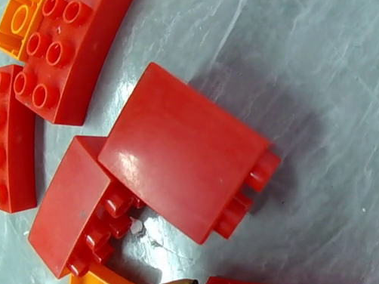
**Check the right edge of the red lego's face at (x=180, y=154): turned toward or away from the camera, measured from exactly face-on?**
Toward the camera.

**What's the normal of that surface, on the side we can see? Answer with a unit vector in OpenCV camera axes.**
(-0.33, -0.01, -0.94)

